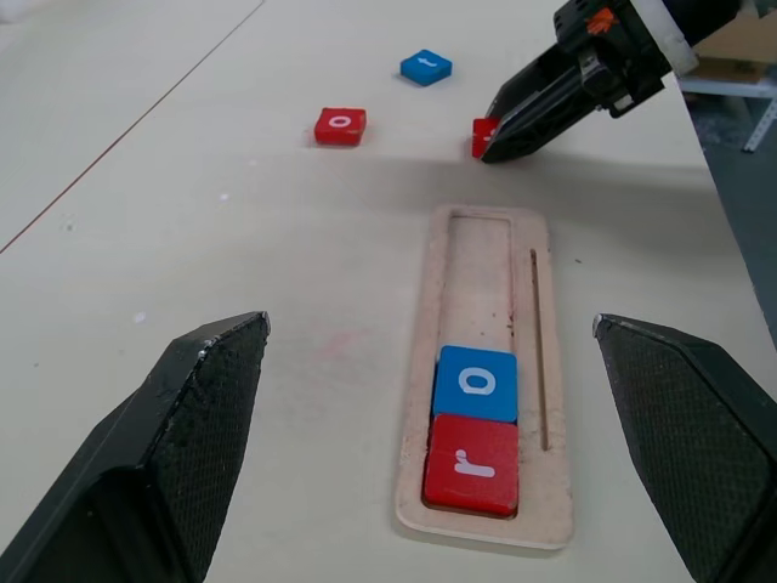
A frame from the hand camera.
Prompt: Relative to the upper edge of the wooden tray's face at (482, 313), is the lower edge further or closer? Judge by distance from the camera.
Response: Closer

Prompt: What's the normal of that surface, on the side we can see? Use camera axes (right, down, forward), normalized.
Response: x=0.00, y=-0.65, z=-0.76

